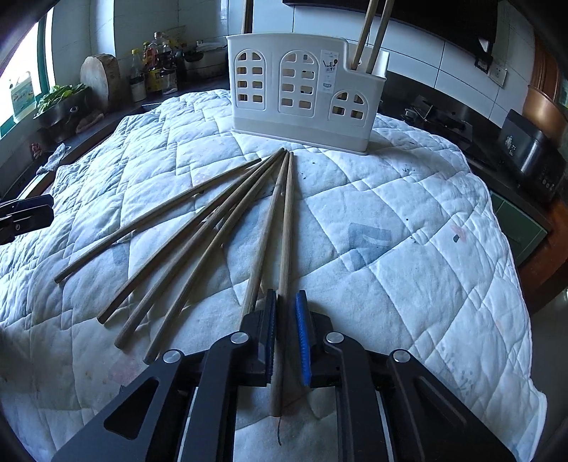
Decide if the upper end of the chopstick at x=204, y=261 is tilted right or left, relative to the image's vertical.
Right

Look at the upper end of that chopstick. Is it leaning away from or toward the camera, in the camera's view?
Away

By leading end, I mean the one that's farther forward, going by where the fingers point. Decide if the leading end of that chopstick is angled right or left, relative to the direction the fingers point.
Right

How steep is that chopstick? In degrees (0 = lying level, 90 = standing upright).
0°

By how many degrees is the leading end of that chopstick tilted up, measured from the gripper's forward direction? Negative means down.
36

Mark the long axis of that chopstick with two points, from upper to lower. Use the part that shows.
x=274, y=163 and x=145, y=363

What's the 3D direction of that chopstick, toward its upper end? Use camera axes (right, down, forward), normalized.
x=0.34, y=-0.70, z=0.63

